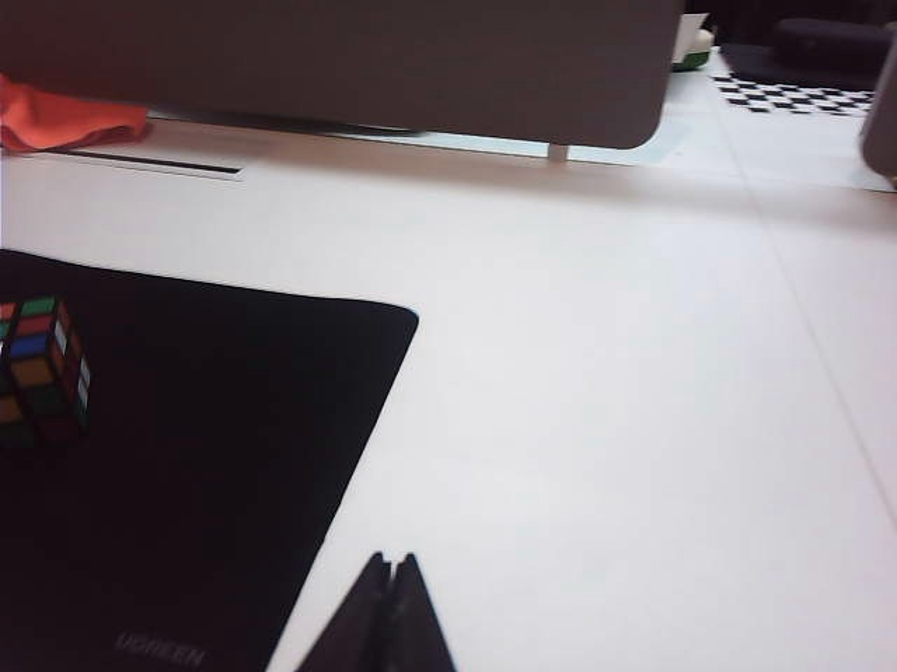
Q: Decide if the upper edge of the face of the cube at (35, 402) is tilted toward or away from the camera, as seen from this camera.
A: Toward.
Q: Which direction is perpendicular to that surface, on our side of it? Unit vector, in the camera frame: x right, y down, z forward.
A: [0.38, 0.56, -0.73]
